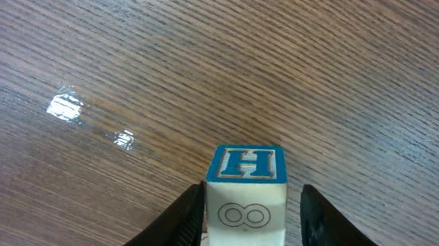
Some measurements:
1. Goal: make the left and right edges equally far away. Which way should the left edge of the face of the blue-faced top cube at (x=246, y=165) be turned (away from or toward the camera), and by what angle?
0°
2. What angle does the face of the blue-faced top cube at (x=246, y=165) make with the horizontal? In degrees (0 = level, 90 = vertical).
90°
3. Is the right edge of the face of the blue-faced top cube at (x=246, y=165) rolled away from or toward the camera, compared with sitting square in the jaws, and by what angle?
0°
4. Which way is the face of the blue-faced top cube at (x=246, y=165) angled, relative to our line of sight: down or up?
up
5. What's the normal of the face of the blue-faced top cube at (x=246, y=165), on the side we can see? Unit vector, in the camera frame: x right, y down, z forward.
(-0.03, -0.94, -0.35)
